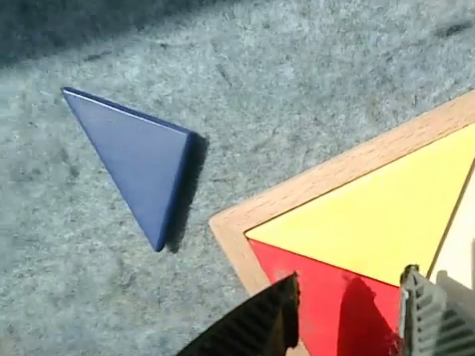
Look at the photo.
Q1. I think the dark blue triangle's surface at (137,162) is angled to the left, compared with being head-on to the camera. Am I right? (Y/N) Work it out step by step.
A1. Normal (right, down, forward): (-0.20, 0.12, -0.97)
Result: Y

